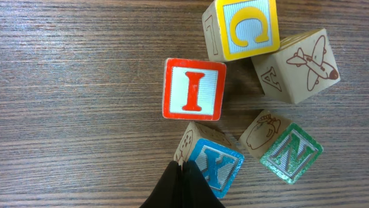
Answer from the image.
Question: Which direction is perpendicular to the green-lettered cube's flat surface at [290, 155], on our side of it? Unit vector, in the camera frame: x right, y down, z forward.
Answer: x=0.10, y=0.21, z=-0.97

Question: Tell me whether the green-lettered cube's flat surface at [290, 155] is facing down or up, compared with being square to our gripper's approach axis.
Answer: up

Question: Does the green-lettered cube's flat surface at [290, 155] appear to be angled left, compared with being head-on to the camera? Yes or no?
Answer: no

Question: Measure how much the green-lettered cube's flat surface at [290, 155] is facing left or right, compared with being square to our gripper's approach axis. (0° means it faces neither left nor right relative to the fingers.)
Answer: 5° right

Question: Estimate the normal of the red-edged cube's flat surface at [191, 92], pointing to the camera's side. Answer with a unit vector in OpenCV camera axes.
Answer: x=0.12, y=0.22, z=-0.97

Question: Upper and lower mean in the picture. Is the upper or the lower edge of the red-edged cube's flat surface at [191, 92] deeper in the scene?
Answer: lower

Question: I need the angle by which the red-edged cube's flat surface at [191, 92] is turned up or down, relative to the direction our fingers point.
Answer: 13° up

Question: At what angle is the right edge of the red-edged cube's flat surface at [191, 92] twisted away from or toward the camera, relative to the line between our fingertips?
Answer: 6° away

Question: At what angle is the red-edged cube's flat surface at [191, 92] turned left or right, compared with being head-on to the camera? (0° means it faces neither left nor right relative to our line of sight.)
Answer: 9° right

